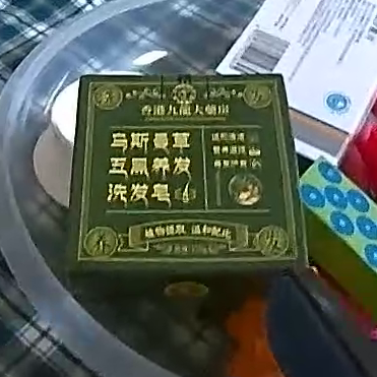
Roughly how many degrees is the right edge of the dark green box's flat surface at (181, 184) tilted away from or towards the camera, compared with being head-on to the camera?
4 deg away from the camera.
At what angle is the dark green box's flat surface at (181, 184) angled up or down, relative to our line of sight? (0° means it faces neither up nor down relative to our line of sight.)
28 deg up.
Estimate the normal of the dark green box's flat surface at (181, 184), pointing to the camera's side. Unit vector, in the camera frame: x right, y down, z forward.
[0.07, -0.46, -0.89]
